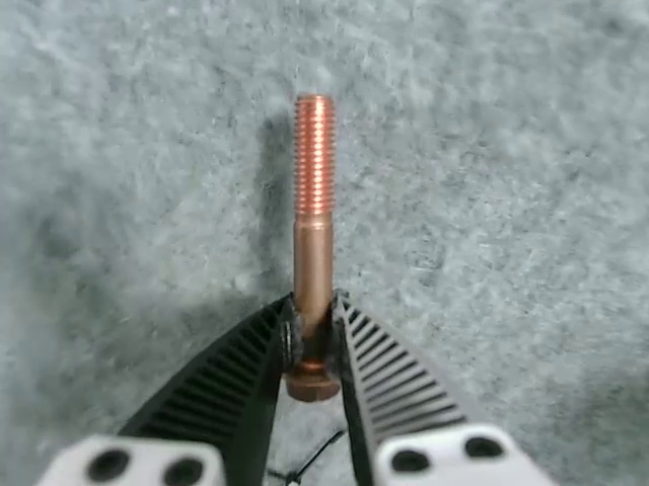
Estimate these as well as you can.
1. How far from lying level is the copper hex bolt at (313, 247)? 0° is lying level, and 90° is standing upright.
15 degrees
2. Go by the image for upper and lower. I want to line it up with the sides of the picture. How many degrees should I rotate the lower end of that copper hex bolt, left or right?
0 degrees
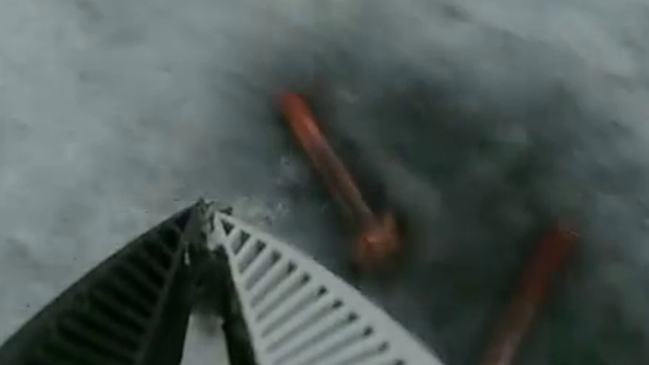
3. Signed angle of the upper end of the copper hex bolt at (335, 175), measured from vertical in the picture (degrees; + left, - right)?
32
